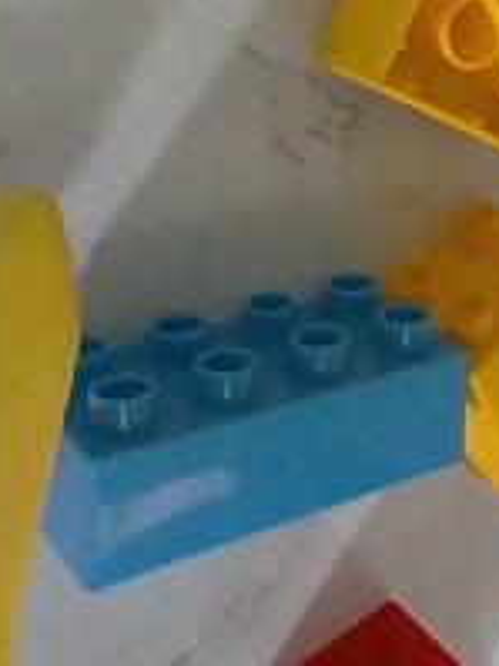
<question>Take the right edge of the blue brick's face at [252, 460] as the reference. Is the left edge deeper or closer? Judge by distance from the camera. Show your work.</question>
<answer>Normal (right, down, forward): (0.48, 0.34, -0.81)
Result: closer</answer>
